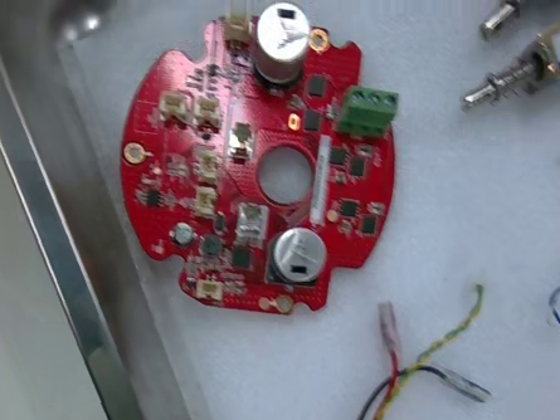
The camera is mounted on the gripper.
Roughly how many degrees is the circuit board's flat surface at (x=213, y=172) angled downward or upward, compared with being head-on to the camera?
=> 14° up.
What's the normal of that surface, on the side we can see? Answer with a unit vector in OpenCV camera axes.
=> x=0.13, y=-0.17, z=-0.98
